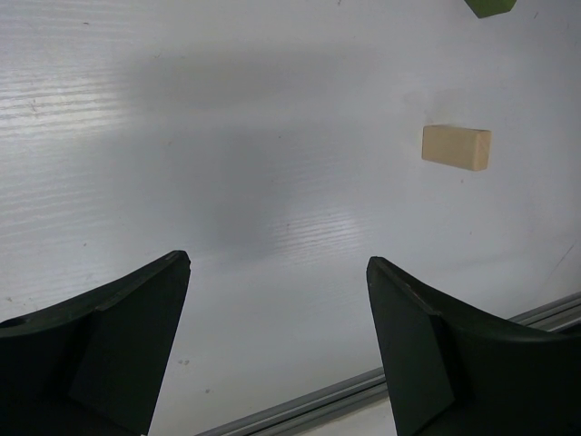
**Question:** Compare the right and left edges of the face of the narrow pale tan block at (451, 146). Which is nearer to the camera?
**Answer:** The right edge.

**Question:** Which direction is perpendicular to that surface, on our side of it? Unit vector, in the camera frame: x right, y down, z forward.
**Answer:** x=-0.93, y=0.13, z=-0.33

